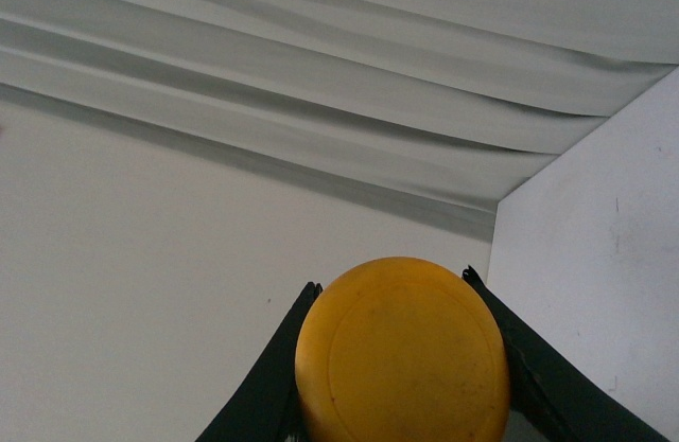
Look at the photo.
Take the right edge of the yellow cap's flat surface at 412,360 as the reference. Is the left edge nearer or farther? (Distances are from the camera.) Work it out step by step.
Normal (right, down, forward): x=0.07, y=-0.37, z=-0.93
Result: Nearer
